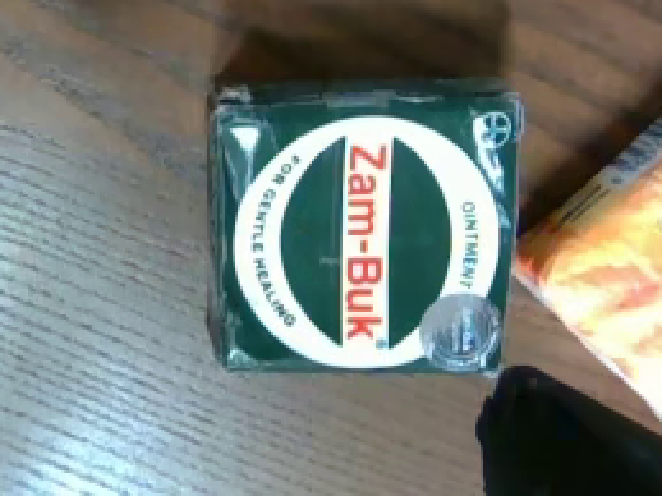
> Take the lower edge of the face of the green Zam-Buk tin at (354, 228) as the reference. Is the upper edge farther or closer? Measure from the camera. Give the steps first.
Normal (right, down, forward): (0.18, 0.31, -0.93)
Result: Closer.
